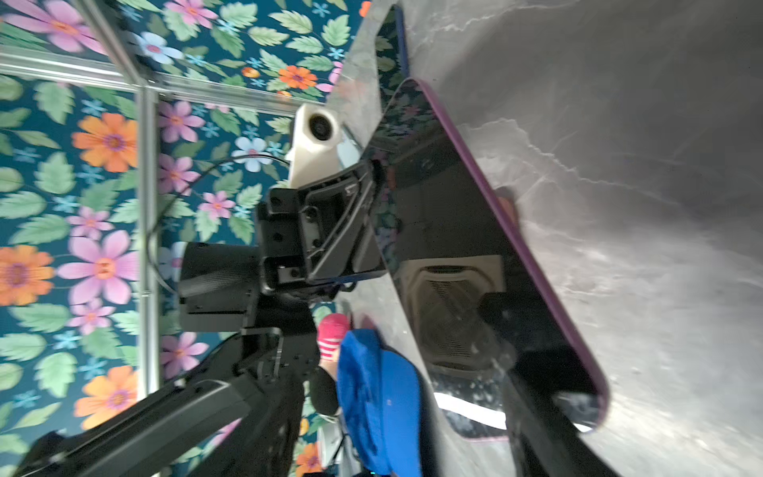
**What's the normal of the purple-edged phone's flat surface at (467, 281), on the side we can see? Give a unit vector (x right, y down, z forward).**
[-0.82, 0.06, -0.56]

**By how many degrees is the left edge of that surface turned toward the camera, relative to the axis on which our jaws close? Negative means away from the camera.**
-53

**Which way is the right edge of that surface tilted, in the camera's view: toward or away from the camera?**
Toward

